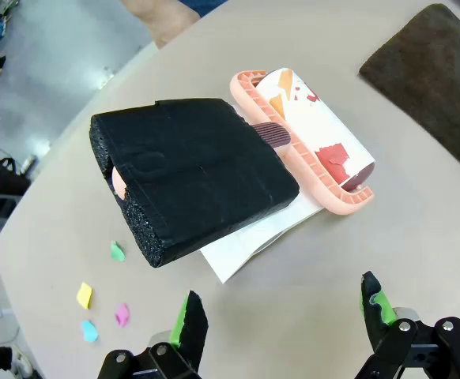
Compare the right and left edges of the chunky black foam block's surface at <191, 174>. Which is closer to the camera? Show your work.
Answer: Normal (right, down, forward): (0.35, -0.57, -0.74)
Result: Left.
